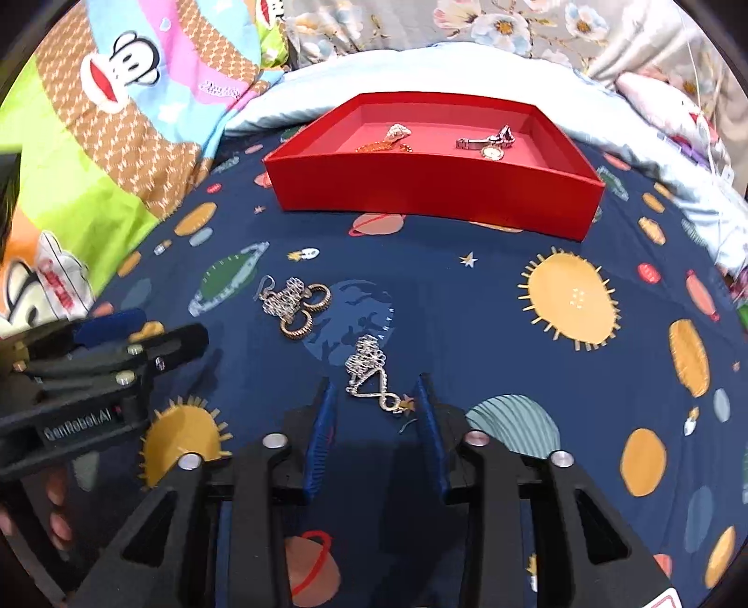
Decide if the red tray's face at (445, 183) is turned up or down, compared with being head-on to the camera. down
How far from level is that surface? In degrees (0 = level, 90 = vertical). 89°
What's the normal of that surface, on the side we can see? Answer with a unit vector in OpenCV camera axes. [-0.25, 0.79, -0.55]
